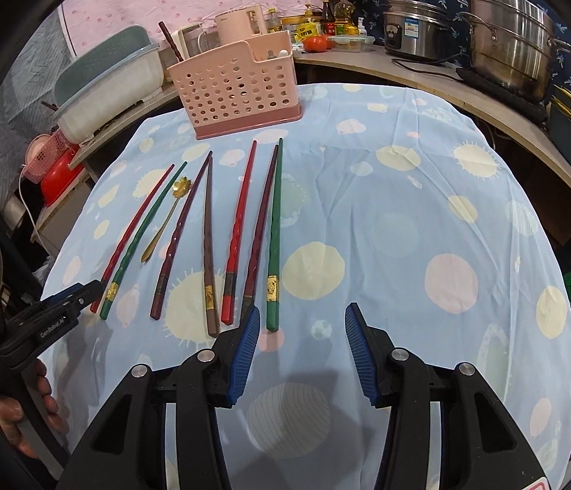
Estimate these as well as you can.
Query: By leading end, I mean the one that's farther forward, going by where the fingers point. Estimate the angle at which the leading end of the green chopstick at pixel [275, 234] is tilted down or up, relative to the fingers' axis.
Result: 41 degrees up
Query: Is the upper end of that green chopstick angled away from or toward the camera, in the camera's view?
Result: Away
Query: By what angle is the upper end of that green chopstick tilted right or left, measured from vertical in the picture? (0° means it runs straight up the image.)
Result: 3 degrees right
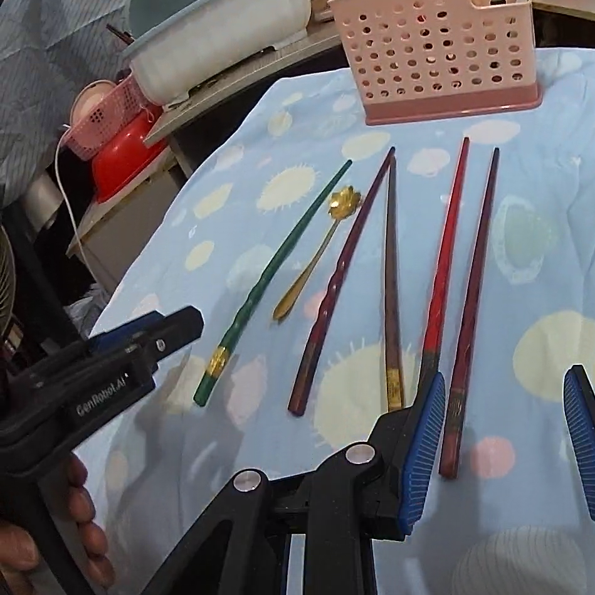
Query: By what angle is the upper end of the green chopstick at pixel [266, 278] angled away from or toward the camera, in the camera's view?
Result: 30 degrees away
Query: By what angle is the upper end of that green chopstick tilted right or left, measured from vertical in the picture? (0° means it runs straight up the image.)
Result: 32 degrees right
